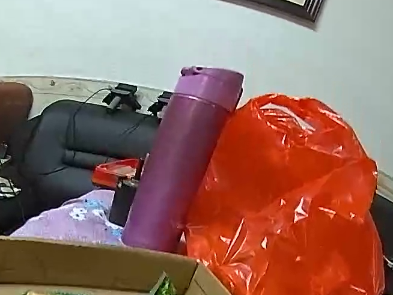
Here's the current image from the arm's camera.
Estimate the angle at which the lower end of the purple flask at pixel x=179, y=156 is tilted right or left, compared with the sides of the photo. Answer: left by 20 degrees
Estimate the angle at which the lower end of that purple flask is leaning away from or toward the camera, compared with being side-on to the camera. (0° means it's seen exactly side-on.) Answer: toward by 2 degrees
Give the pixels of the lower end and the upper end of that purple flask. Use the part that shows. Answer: x=146, y=251 and x=215, y=64
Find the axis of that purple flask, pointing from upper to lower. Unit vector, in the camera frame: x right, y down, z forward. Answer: [-0.33, 0.94, -0.06]
